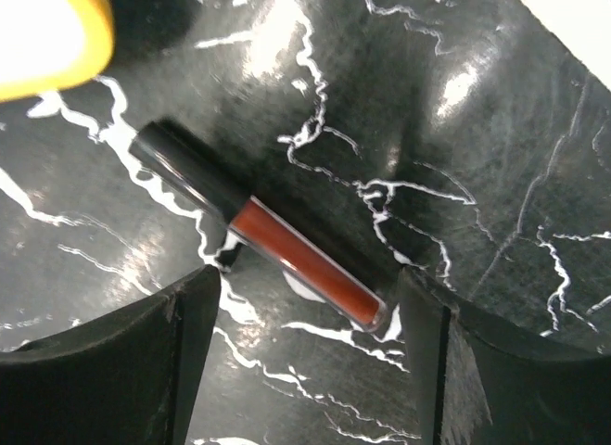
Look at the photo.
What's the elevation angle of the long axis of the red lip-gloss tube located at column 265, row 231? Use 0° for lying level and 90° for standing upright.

2°

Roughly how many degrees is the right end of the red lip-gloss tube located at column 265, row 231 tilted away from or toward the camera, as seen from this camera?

8° away

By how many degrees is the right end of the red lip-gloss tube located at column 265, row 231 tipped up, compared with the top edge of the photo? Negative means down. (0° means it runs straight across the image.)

-38

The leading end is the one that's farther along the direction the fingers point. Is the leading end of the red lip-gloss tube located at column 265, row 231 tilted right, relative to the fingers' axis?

no

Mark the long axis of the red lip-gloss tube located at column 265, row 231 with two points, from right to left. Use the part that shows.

column 382, row 321 and column 138, row 132

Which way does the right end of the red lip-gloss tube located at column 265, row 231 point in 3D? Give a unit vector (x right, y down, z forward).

x=0.77, y=0.62, z=0.19

